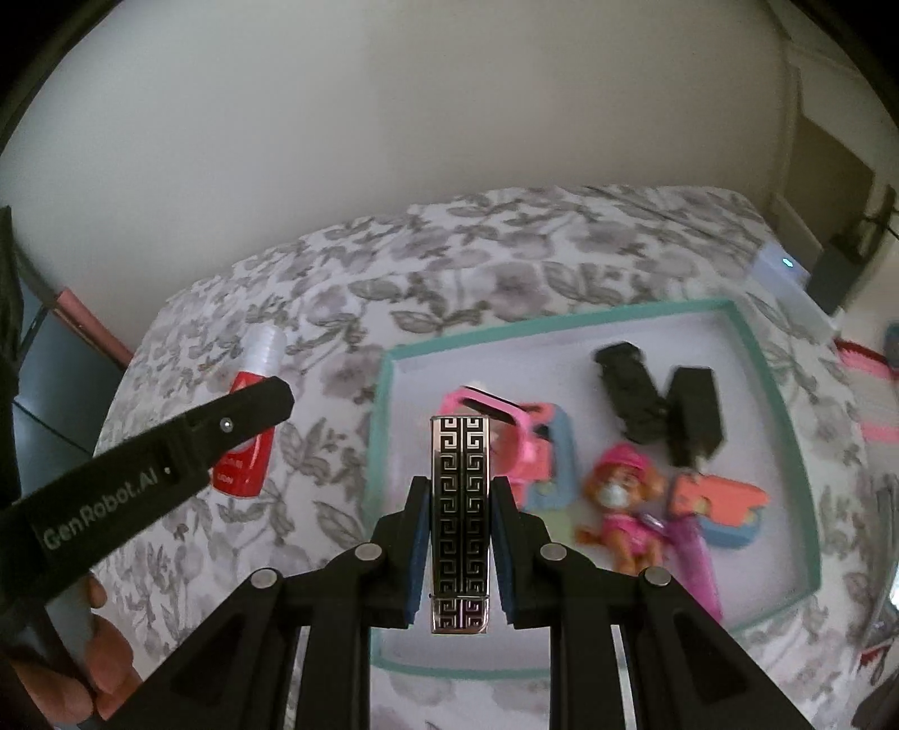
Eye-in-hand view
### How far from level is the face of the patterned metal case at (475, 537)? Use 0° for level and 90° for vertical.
21 deg

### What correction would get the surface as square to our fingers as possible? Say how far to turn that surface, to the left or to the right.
0 deg

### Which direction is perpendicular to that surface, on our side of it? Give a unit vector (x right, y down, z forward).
[-0.02, -0.35, -0.94]

